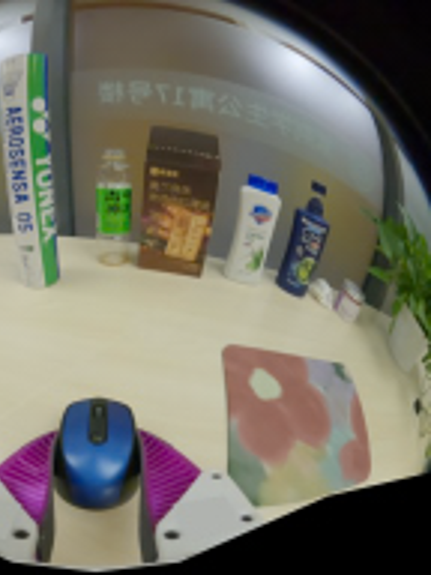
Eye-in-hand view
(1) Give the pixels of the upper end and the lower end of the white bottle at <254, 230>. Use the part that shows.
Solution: <264, 179> and <239, 281>
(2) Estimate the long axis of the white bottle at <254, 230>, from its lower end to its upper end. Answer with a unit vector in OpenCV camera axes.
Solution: x=0.27, y=-0.84, z=-0.47
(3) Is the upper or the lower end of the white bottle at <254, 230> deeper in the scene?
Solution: Lower.
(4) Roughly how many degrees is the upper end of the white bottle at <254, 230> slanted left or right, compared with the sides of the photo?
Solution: 14° right.
